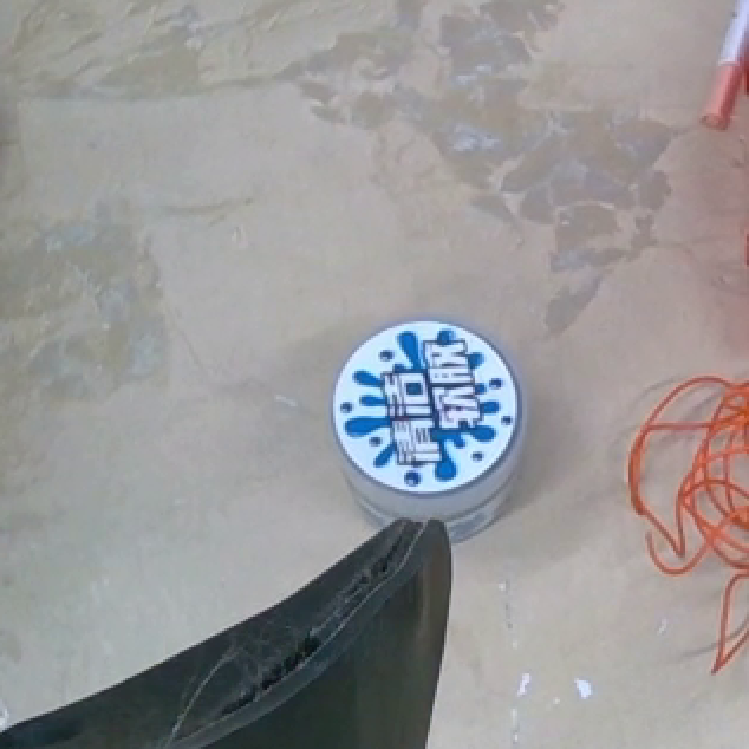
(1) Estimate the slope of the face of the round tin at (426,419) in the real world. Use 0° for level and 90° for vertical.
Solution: 0 degrees.
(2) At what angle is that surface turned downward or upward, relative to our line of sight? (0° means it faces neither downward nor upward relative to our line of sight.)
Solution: 18 degrees up.
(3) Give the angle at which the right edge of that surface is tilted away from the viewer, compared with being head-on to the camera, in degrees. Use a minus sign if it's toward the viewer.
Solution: -2
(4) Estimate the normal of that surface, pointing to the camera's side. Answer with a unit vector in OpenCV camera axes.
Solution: (-0.07, -0.35, -0.93)
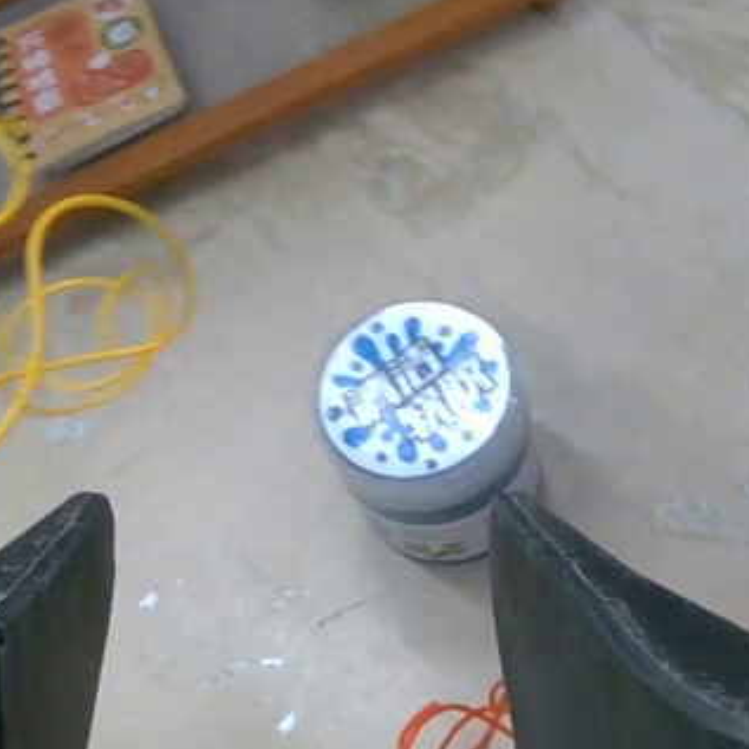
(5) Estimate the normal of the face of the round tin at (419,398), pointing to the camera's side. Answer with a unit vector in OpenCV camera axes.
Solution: (-0.22, -0.47, -0.85)
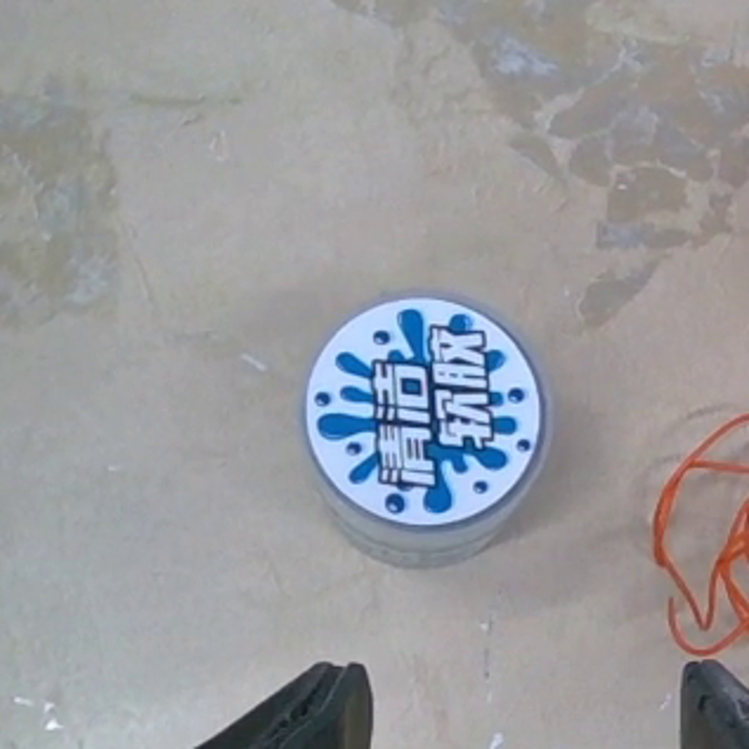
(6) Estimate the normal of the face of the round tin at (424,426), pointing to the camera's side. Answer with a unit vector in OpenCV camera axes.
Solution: (-0.03, -0.28, -0.96)
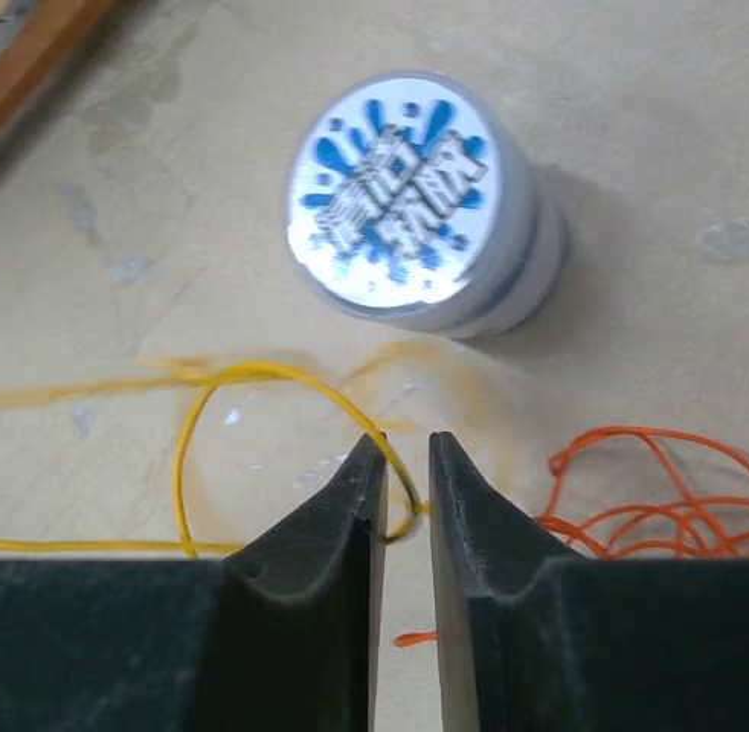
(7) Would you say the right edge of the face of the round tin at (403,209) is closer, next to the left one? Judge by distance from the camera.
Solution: Yes.
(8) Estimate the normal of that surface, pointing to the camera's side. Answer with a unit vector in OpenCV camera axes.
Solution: (-0.44, -0.02, -0.90)
